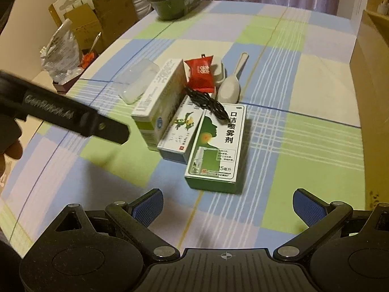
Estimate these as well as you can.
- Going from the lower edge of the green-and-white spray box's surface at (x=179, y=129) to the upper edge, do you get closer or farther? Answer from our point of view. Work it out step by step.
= Normal (right, down, forward): [-0.19, -0.58, -0.79]
Result: farther
